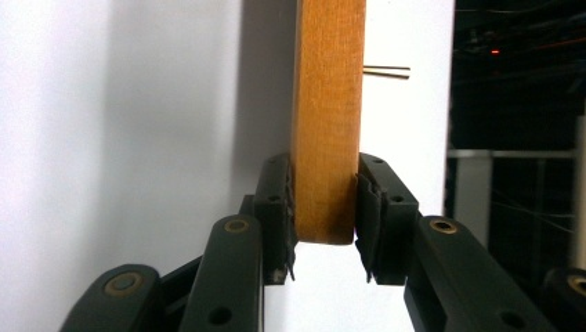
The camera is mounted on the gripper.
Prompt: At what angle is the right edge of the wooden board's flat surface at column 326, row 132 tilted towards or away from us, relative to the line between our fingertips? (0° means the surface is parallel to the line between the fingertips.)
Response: 0 deg.

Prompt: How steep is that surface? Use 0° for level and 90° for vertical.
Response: 45 deg.

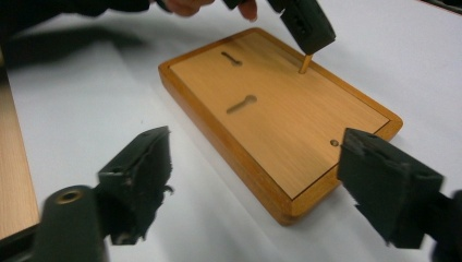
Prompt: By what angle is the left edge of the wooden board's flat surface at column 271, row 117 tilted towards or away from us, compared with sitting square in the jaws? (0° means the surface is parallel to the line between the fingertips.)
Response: Away by 1 deg.

